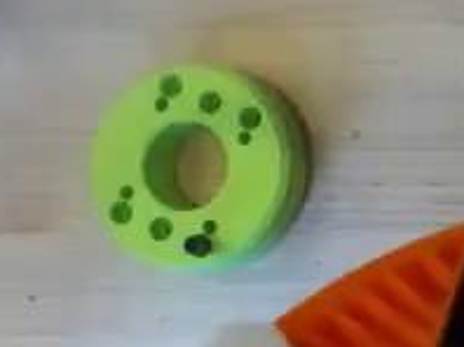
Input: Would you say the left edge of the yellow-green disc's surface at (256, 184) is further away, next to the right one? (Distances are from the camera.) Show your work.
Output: Normal (right, down, forward): [-0.53, -0.07, -0.85]
Result: Yes
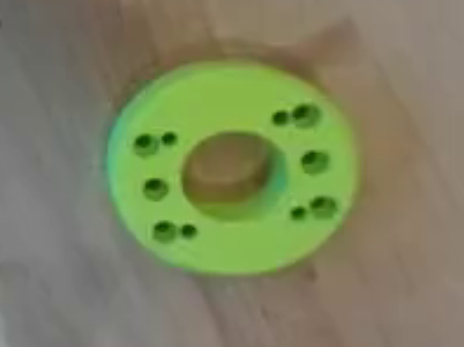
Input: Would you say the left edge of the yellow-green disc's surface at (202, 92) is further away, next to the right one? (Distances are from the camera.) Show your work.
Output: Normal (right, down, forward): [0.26, 0.32, -0.91]
Result: No
